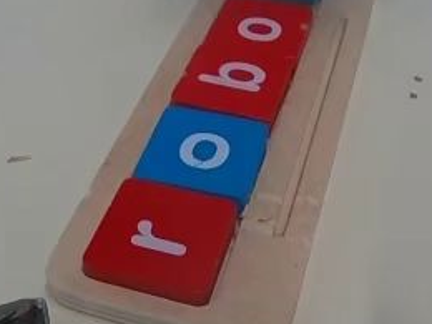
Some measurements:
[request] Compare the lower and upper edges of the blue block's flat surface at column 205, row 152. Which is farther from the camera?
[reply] upper
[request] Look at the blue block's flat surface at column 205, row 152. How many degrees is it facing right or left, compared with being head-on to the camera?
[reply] 0°
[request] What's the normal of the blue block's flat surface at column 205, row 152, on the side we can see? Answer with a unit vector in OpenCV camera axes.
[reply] (0.01, -0.75, -0.66)
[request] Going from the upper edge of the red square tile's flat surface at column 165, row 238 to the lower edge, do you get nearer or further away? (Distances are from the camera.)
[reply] nearer
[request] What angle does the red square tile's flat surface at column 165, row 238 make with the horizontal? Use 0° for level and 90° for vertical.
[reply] 2°
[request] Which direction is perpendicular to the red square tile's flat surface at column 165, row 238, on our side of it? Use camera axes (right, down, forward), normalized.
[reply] (0.01, -0.72, -0.69)
